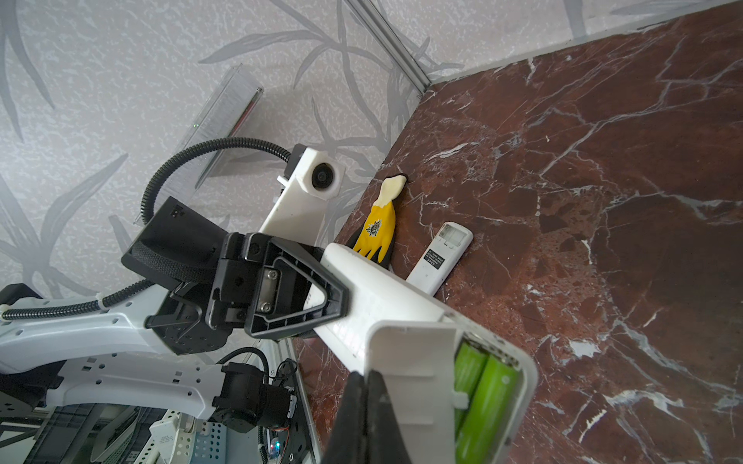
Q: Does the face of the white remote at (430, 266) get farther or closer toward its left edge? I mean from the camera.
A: farther
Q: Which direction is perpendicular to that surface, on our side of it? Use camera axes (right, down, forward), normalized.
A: [-0.70, -0.46, -0.55]
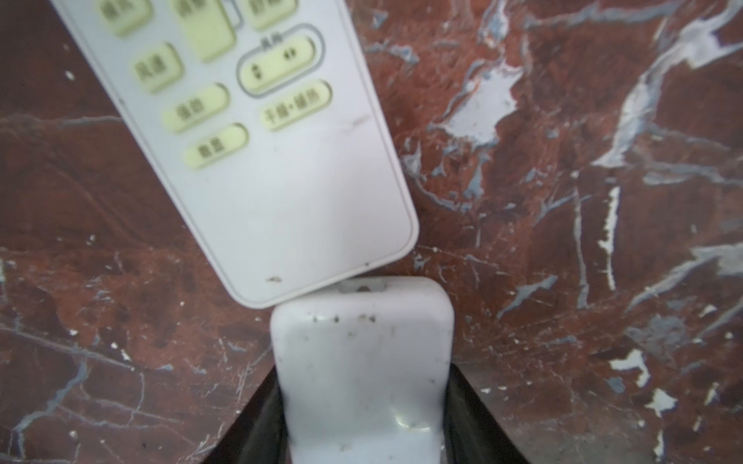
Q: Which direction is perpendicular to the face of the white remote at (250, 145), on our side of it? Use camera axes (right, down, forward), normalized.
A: [-0.05, 0.33, -0.94]
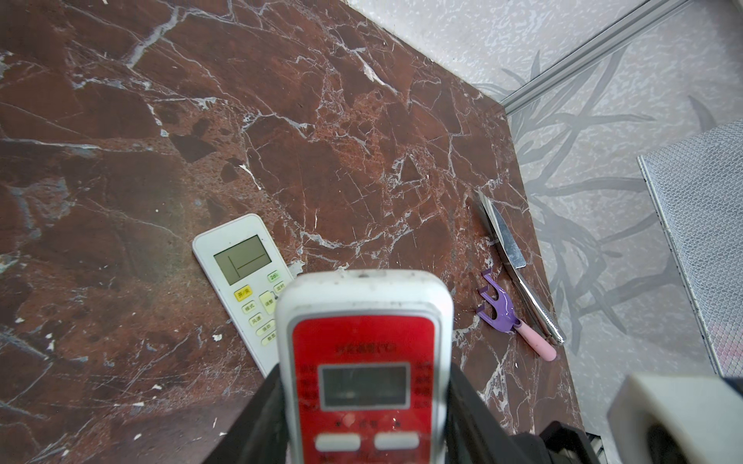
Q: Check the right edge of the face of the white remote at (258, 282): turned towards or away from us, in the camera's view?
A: away
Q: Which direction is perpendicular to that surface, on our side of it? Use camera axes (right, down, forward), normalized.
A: [0.58, -0.26, -0.77]
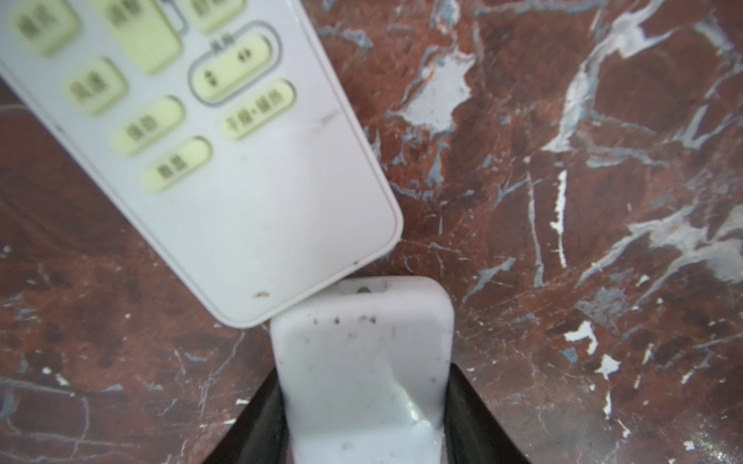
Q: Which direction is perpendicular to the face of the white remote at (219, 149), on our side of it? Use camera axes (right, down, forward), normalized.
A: [0.07, 0.34, -0.94]
